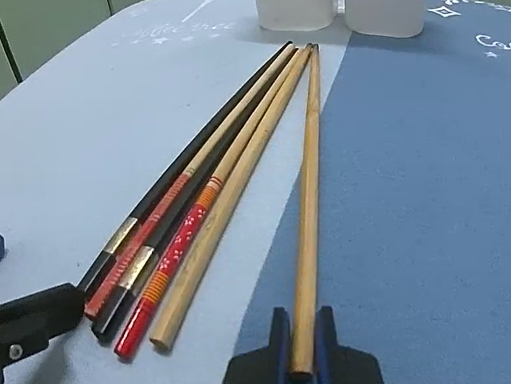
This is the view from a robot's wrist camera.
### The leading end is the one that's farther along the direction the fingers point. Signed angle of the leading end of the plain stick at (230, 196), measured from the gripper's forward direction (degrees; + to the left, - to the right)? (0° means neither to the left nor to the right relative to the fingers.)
-16

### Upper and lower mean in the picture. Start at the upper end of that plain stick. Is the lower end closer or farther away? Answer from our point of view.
Closer

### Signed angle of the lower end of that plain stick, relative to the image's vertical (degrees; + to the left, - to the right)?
28

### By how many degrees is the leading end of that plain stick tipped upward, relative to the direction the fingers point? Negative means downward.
33

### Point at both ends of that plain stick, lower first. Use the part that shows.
(155, 348) and (312, 47)

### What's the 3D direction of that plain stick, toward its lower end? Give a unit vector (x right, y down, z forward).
[-0.32, 0.67, -0.67]

